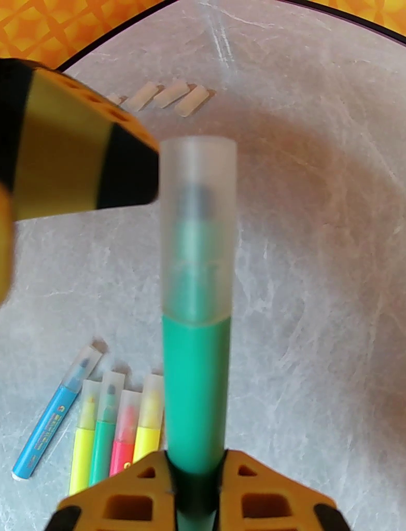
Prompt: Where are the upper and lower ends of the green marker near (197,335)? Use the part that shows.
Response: (200,136) and (192,529)

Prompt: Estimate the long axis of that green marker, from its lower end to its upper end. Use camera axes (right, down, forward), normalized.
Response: x=0.02, y=-1.00, z=-0.07

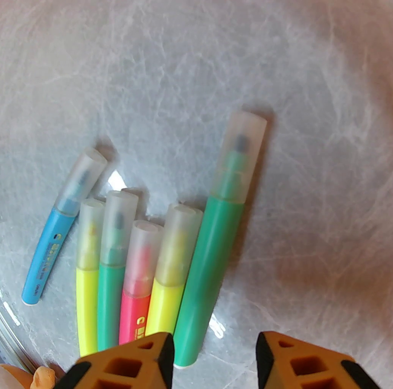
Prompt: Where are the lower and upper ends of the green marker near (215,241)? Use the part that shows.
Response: (178,367) and (250,113)

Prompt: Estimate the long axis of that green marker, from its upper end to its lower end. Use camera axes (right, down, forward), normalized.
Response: x=-0.25, y=0.96, z=0.10

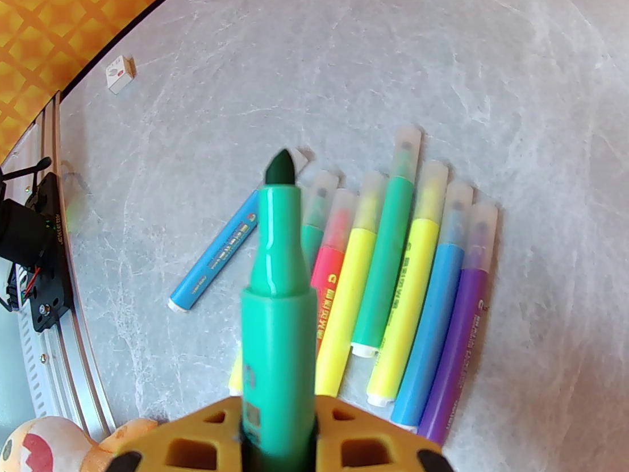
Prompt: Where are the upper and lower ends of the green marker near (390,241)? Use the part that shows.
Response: (410,125) and (361,356)

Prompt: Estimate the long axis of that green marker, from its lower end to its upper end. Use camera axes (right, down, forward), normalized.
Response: x=0.26, y=-0.92, z=0.29

